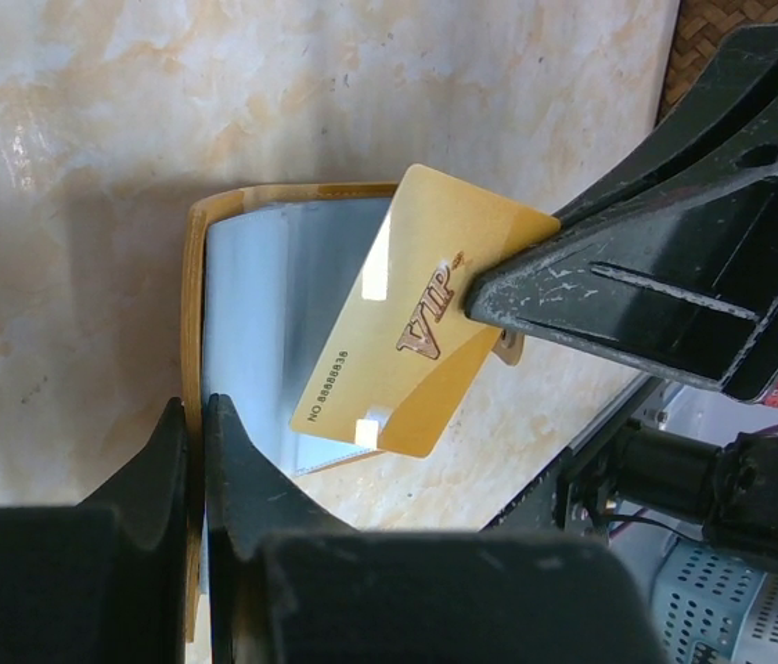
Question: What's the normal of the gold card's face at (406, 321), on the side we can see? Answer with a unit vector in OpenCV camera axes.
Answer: (0.41, 0.42, -0.81)

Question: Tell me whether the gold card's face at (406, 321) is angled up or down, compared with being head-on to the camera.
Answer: Down

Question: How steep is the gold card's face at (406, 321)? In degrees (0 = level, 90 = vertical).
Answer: 31°

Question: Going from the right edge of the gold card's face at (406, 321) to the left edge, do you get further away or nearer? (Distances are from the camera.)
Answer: Nearer

